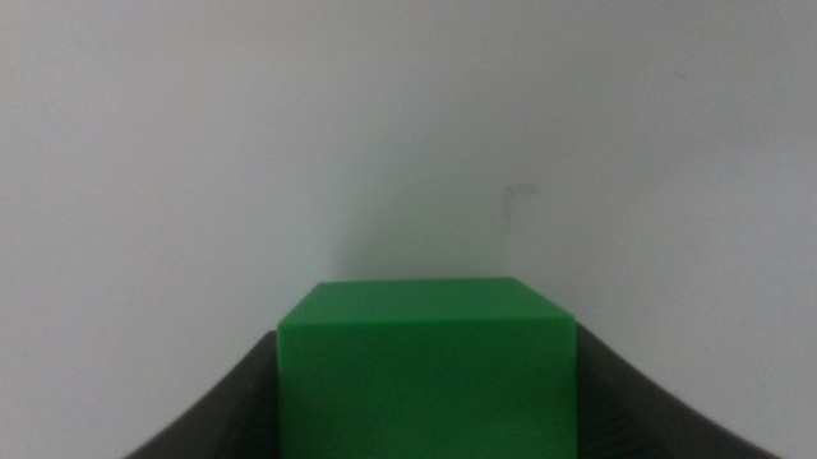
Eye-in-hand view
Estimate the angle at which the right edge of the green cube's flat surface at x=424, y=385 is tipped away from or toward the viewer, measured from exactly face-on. away by 4 deg
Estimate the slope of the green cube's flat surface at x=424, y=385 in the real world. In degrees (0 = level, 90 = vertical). 1 deg
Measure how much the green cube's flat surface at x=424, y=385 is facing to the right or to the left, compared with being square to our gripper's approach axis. right by 3 deg
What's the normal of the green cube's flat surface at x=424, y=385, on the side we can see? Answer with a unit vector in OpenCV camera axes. [0.04, -0.01, -1.00]
